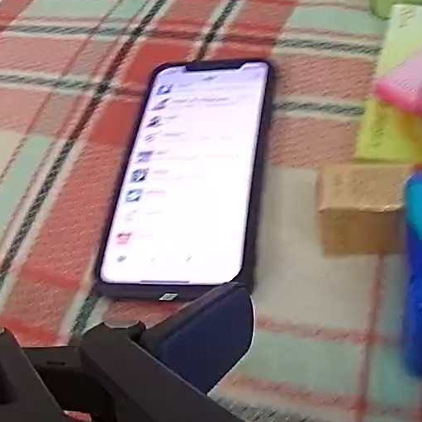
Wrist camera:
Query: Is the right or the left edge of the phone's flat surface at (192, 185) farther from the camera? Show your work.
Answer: Normal (right, down, forward): [-0.23, -0.60, -0.77]
Result: Left
